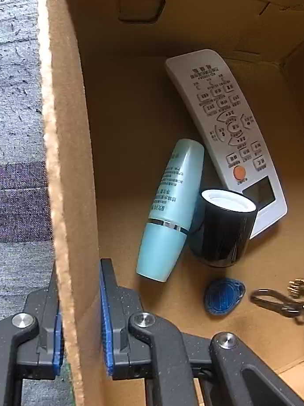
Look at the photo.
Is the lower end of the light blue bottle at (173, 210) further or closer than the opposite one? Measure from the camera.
Closer
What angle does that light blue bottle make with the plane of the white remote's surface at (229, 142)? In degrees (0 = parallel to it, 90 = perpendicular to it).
5°
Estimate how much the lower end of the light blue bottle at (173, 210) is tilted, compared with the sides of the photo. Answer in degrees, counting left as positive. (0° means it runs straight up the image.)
17
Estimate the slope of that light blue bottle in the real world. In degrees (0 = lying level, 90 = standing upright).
2°
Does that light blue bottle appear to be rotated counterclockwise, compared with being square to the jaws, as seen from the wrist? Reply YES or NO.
NO
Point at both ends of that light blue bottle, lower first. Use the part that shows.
(149, 279) and (192, 139)
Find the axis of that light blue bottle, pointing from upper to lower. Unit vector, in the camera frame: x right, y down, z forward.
[-0.31, 0.93, -0.18]
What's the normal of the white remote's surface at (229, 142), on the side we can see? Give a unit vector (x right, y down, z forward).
[0.27, 0.00, -0.96]
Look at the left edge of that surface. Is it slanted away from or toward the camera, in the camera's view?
Toward
